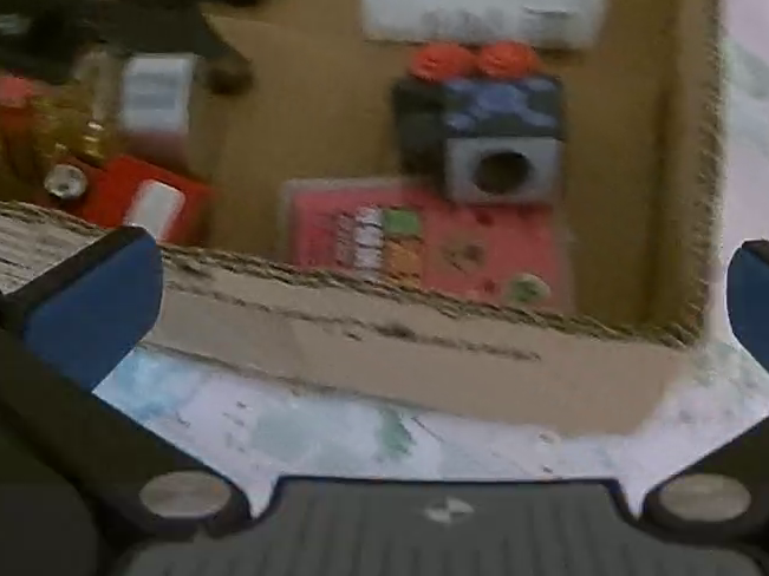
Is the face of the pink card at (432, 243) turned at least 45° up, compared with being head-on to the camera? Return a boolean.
False
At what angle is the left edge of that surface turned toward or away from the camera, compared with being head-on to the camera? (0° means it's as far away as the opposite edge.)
2° away from the camera
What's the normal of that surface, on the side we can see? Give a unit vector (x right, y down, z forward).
[-0.07, -0.35, -0.93]
